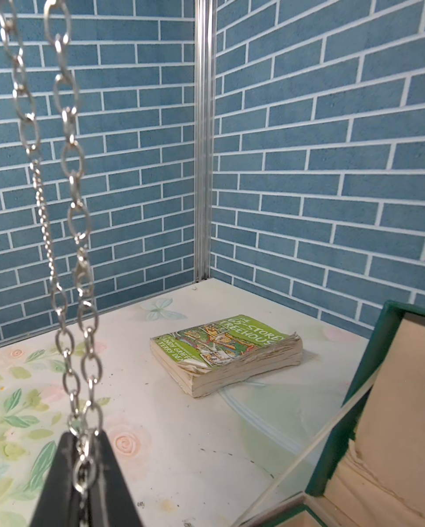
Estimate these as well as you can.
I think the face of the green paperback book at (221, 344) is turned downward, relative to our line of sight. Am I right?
no
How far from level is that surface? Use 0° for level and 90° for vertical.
3°
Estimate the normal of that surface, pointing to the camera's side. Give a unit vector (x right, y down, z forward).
[0.00, -0.96, -0.29]
